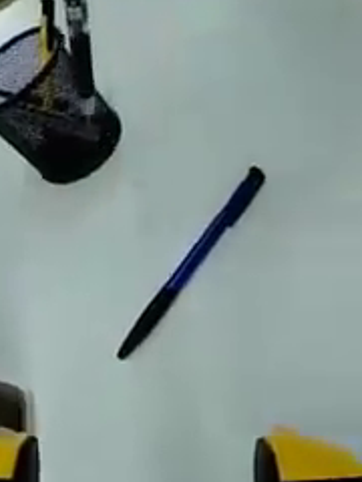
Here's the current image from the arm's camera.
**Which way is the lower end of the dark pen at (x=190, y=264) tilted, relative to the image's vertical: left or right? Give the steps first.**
Ends: lower (x=117, y=357); upper (x=261, y=170)
Result: left

